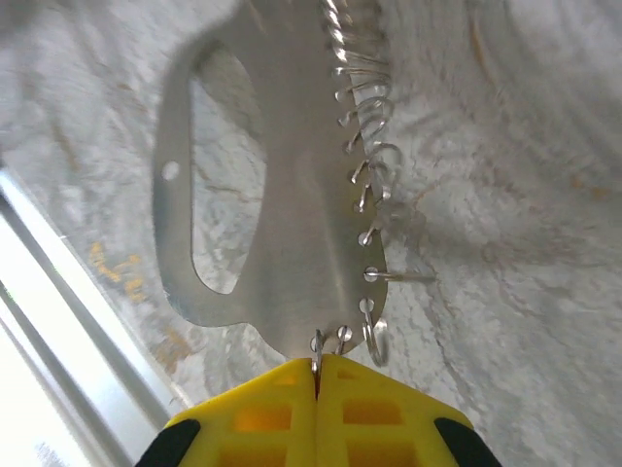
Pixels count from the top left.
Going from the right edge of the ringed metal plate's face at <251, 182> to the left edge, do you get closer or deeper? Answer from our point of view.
deeper
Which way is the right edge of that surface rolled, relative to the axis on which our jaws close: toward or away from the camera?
toward
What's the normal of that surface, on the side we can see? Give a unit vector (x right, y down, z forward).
x=-0.31, y=0.00, z=-0.95
